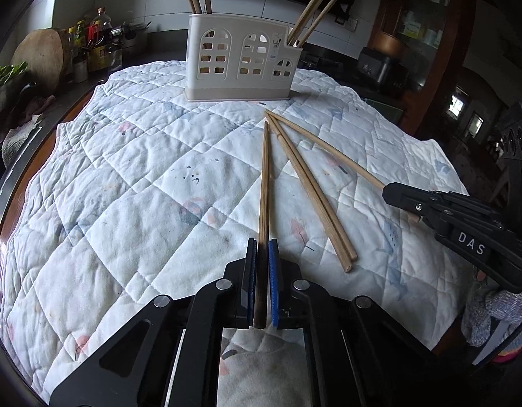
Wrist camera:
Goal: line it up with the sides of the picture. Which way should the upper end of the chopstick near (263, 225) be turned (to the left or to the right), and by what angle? Turn it left by 2 degrees
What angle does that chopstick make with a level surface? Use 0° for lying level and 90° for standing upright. 1 degree
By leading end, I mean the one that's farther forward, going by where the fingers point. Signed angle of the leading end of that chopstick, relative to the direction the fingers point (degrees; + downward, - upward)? -31
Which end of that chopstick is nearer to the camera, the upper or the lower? Lower
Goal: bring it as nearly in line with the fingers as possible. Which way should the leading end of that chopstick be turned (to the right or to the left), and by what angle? Turn it left by 2 degrees
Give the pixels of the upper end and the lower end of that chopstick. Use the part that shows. (267, 121) and (259, 328)
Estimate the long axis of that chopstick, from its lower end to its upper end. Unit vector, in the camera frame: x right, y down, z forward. [0.04, -0.75, 0.66]
